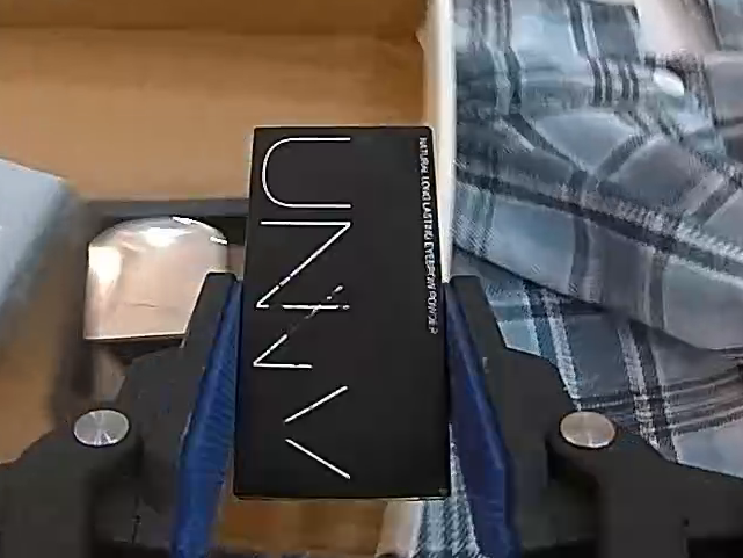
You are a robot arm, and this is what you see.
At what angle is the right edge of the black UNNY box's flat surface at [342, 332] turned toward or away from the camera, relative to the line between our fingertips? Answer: 2° toward the camera
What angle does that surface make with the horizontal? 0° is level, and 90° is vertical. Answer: 6°
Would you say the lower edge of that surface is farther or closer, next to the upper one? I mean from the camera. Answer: closer
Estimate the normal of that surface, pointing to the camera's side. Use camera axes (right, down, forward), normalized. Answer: x=0.01, y=-0.33, z=-0.94
